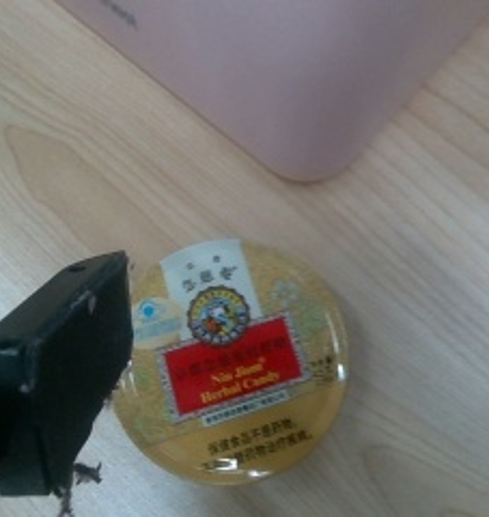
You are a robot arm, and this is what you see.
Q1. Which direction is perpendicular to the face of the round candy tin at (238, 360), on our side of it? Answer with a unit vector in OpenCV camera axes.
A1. (0.00, -0.30, -0.95)

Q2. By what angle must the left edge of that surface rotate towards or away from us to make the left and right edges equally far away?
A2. Turn it towards us by 1°.

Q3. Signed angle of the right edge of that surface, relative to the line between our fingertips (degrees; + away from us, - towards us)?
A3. 2

